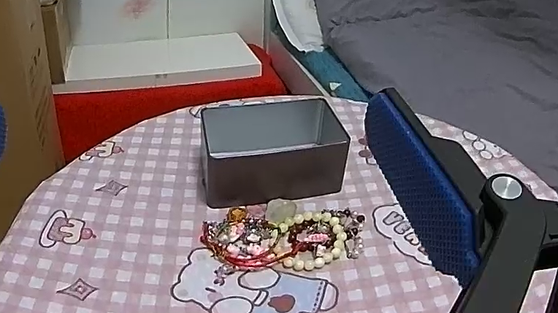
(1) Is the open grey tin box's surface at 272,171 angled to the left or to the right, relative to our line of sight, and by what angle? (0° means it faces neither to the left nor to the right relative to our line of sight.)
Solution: To the right by 17°.
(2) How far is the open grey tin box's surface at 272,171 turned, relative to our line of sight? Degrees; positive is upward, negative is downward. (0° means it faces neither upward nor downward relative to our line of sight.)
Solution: -39
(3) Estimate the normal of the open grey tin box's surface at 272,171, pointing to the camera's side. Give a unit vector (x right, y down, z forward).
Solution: x=0.24, y=0.59, z=-0.77
